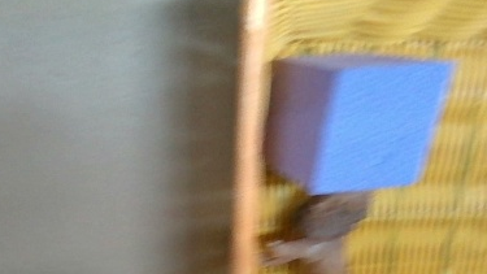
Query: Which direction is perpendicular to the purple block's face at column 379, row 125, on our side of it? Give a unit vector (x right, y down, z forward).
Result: x=0.40, y=0.20, z=-0.90
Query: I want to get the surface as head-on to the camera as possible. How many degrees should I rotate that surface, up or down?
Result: Turn it 15° up
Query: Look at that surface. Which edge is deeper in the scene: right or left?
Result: The right edge
